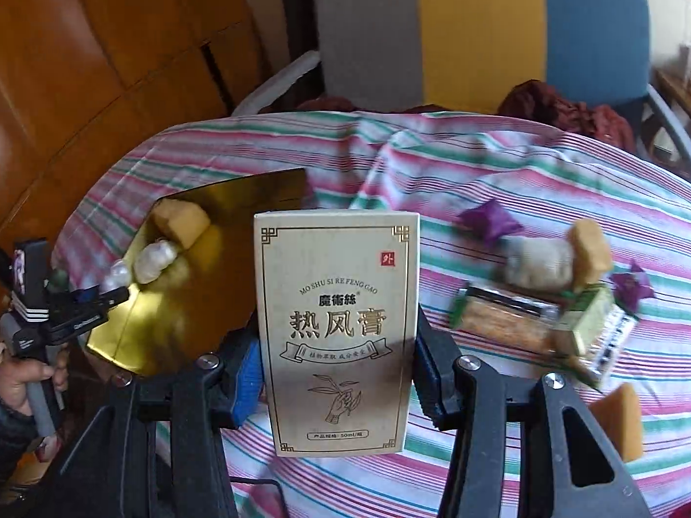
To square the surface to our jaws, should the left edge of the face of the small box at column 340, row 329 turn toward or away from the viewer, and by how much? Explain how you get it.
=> Normal (right, down, forward): x=0.06, y=0.13, z=-0.99
Line between the fingertips: x=1.00, y=0.00, z=0.03
Result: Turn it 2 deg away from the viewer.
